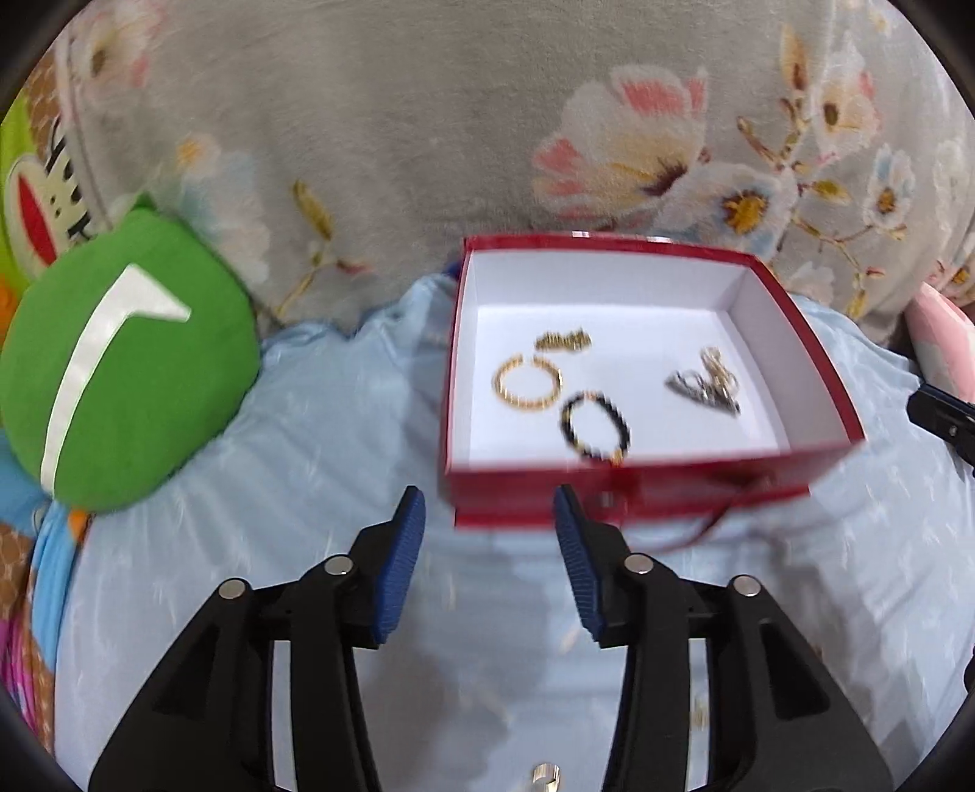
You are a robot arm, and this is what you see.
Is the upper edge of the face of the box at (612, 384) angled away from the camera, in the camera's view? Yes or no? Yes
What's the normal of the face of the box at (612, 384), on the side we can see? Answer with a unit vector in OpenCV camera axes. x=-0.04, y=-0.60, z=-0.80
